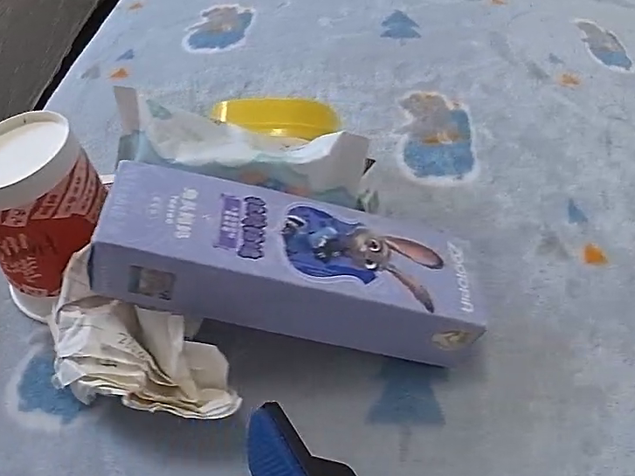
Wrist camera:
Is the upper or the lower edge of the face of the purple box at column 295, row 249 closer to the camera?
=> Lower
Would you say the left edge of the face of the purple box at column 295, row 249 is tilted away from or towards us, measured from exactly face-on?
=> Towards
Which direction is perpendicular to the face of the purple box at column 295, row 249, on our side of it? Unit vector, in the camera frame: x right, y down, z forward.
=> (0.32, -0.63, -0.70)
